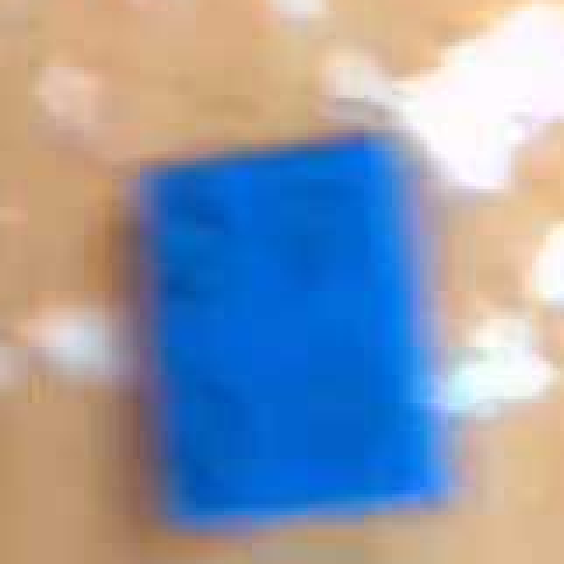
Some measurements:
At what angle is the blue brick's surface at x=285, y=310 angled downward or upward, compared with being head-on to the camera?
Upward by 3°.

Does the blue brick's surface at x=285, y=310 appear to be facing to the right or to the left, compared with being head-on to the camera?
To the left.

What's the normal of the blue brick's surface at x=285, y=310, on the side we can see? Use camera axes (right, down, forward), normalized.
[-0.21, -0.06, -0.98]

